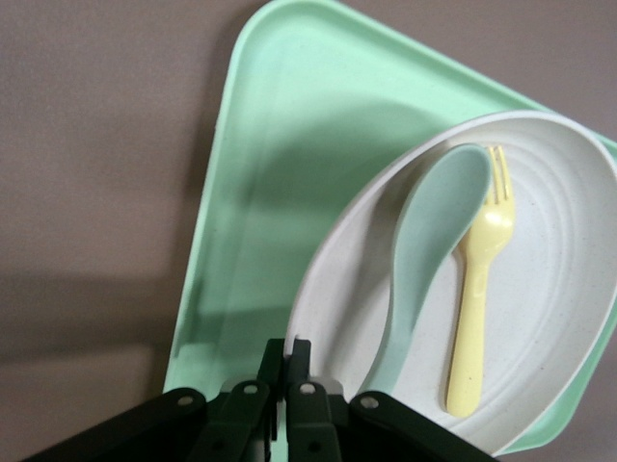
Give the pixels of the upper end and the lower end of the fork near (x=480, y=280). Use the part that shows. (x=503, y=146) and (x=455, y=416)
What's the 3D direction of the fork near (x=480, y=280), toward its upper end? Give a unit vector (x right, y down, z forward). [0.01, -0.95, -0.32]
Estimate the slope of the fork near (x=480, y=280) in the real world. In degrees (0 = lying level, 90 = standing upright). 2 degrees
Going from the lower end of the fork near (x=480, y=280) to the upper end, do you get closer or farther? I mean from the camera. closer
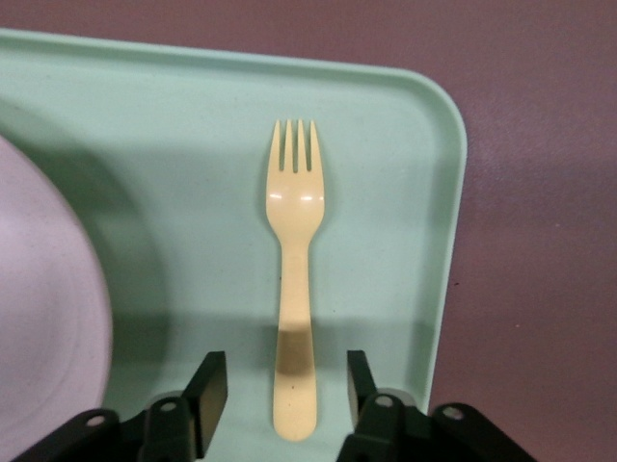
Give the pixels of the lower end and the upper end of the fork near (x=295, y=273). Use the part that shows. (x=295, y=440) and (x=295, y=120)
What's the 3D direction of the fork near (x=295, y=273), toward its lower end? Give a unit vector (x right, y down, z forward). [-0.01, 0.98, 0.18]
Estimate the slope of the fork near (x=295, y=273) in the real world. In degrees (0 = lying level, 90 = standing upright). 1 degree
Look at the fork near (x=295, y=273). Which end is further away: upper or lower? lower
